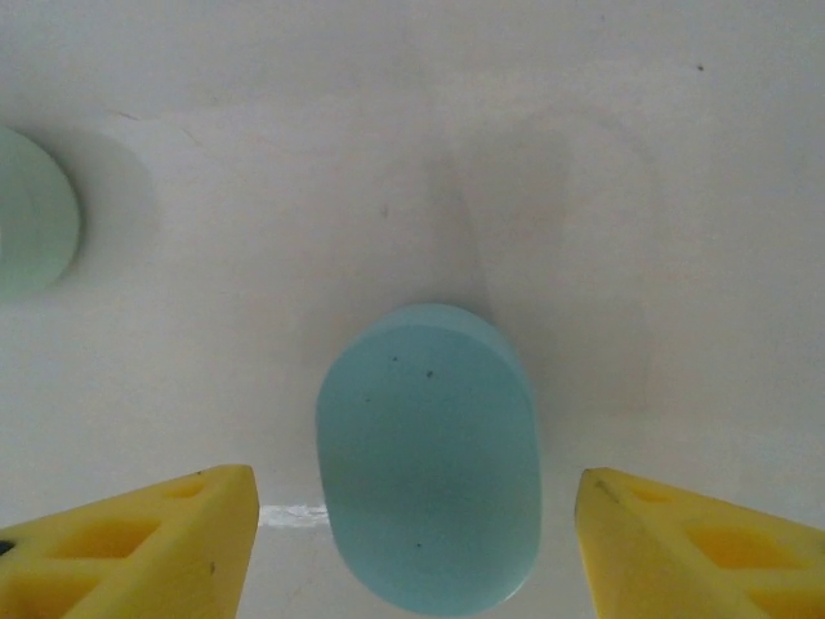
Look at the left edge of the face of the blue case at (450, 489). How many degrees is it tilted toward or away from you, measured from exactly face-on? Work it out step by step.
Normal (right, down, forward): [-0.10, 0.30, -0.95]
Result: Away by 2 degrees.
